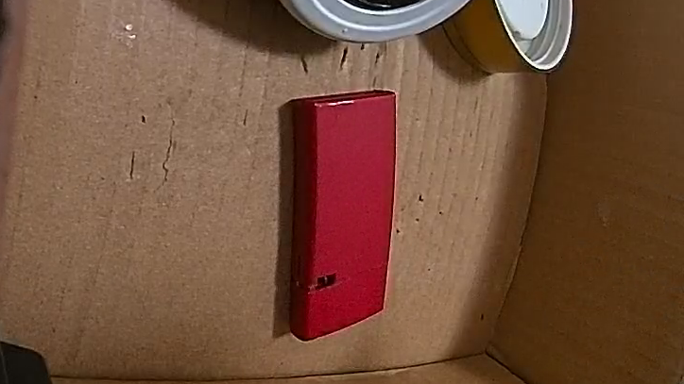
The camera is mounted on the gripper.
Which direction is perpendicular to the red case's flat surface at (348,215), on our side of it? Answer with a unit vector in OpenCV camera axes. [0.62, 0.25, -0.75]
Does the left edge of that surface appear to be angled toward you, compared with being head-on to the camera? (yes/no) Yes.
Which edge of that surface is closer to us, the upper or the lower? The upper edge.
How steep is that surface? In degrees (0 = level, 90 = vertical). 1°.
